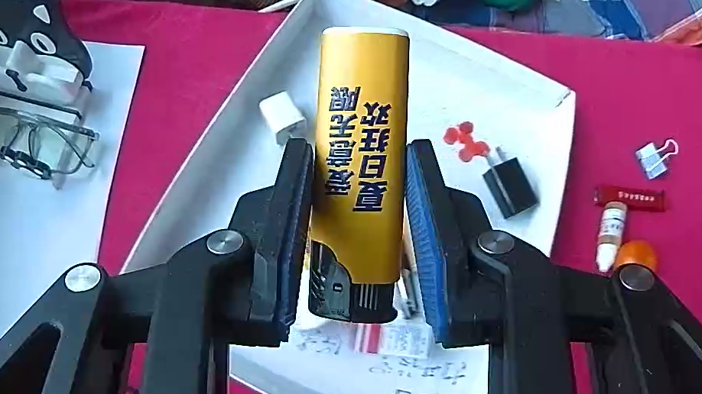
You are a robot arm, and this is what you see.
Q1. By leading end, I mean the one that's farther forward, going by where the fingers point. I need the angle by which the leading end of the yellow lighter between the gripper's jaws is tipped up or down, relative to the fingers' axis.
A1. 63 degrees up

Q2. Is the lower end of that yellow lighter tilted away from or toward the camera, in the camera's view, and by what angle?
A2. 5 degrees away

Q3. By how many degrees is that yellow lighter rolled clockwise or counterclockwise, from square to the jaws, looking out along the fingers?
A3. 2 degrees clockwise

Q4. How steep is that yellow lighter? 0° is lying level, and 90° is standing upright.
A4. 25 degrees

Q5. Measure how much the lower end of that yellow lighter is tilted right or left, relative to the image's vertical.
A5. 2 degrees left

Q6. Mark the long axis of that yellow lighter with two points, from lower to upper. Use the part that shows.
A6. (x=353, y=322) and (x=365, y=28)

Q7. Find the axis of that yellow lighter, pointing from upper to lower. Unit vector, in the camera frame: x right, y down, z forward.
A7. x=-0.04, y=0.99, z=0.12

